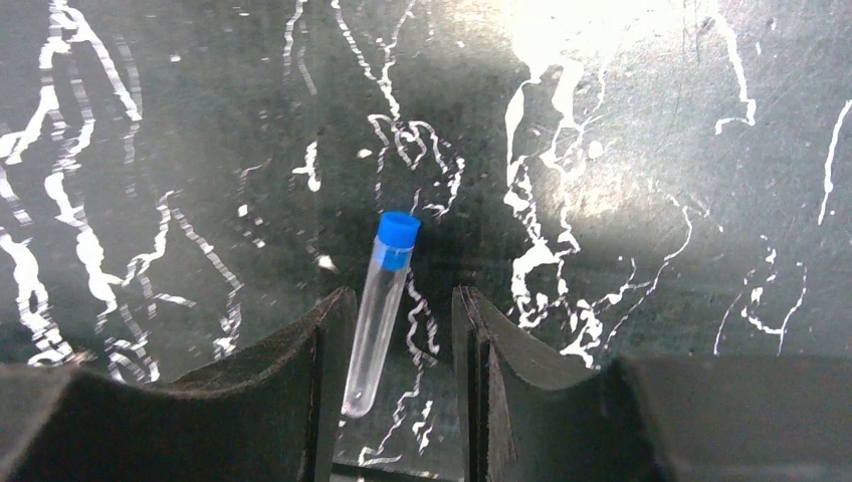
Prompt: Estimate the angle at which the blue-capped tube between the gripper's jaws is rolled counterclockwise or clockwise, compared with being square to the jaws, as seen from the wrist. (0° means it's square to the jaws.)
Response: clockwise by 14 deg

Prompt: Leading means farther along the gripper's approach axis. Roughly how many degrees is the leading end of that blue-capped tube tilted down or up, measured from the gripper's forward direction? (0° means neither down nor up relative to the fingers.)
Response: up by 67 deg

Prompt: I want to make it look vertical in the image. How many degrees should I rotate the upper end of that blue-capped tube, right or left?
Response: turn it left by 12 deg

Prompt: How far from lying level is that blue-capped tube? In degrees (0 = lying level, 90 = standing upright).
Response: 4 deg

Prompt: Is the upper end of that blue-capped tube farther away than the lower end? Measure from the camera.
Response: no

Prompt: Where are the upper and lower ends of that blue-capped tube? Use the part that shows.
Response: <399, 212> and <355, 418>

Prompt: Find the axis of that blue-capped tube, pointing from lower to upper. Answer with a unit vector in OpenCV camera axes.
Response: x=0.22, y=-0.87, z=-0.43

